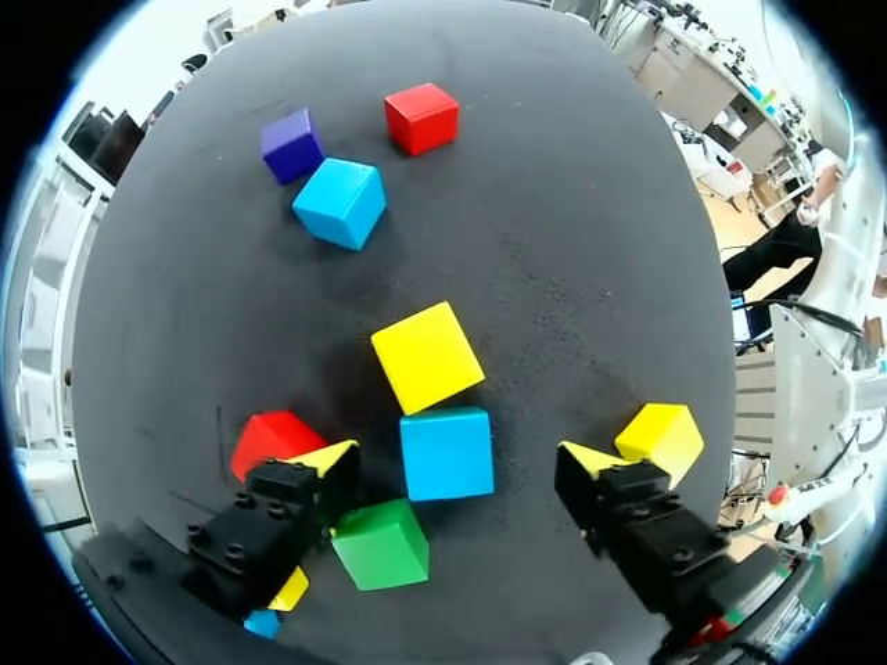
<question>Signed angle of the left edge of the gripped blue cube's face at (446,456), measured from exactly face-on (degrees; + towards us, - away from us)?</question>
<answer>3</answer>
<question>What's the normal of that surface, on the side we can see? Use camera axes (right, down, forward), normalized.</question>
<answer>x=0.05, y=-0.14, z=-0.99</answer>
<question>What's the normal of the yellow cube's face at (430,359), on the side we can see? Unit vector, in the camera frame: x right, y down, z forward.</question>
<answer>x=0.02, y=-0.15, z=-0.99</answer>
